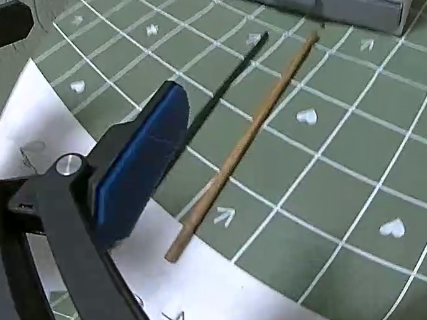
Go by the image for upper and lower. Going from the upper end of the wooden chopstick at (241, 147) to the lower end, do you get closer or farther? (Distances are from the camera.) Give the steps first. Ends: lower (167, 261); upper (315, 31)
Axis, upper to lower (right, down, forward): (-0.53, 0.79, -0.31)
Result: closer
